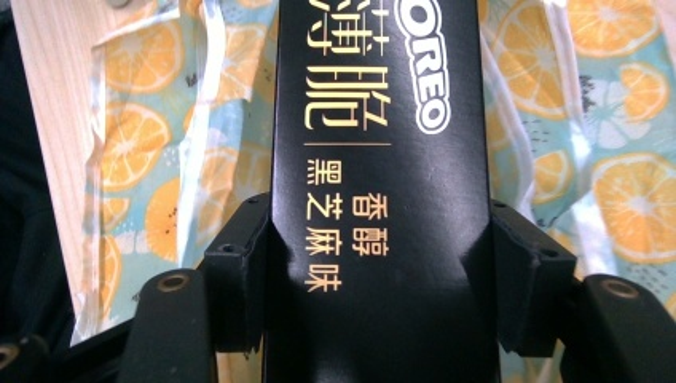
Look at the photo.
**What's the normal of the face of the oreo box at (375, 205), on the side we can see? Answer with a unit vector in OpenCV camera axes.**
(-0.02, -0.18, -0.98)

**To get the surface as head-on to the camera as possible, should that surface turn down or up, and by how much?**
turn it 8 degrees down

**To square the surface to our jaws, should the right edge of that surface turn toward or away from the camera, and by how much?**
turn it 1 degree away from the camera

